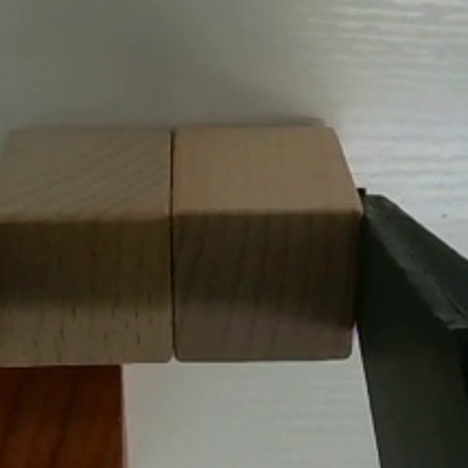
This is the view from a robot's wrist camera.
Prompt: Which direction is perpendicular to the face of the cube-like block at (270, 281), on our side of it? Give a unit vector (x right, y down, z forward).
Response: x=0.04, y=0.52, z=-0.85

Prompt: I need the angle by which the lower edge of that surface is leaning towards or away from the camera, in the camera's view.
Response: away by 35°

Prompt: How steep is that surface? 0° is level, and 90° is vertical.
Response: 4°

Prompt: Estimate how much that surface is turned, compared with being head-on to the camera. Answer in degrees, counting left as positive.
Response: -5

